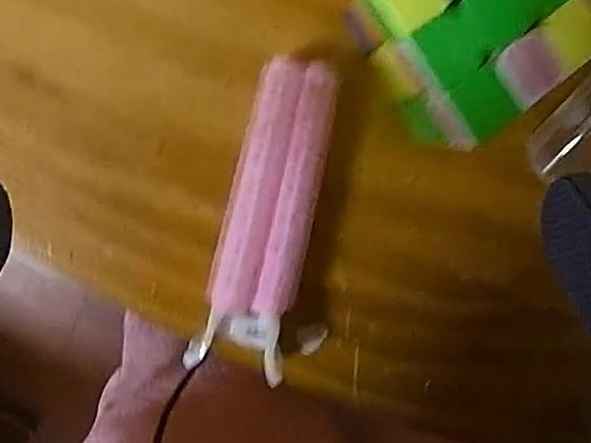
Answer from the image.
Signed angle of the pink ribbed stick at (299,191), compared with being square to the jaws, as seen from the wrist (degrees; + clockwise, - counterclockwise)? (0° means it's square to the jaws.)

14

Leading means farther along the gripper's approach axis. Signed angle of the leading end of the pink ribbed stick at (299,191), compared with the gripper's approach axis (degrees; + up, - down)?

62

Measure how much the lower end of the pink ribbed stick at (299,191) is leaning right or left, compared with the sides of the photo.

13 deg left

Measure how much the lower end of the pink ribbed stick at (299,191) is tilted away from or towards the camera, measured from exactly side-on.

4 deg away from the camera

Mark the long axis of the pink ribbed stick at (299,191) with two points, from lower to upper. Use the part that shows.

(269,317) and (326,64)

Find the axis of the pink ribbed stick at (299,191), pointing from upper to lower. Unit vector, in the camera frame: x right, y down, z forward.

(-0.21, 0.97, 0.11)

